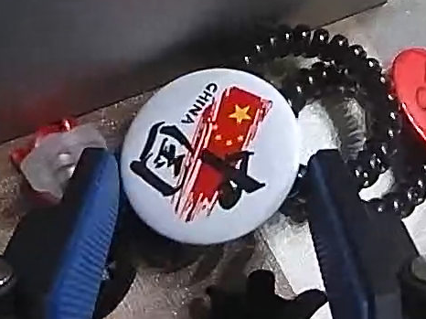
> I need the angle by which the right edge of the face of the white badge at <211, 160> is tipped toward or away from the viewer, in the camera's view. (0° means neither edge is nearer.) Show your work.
Normal (right, down, forward): [-0.04, -0.14, -0.99]
Result: Toward the viewer by 2°
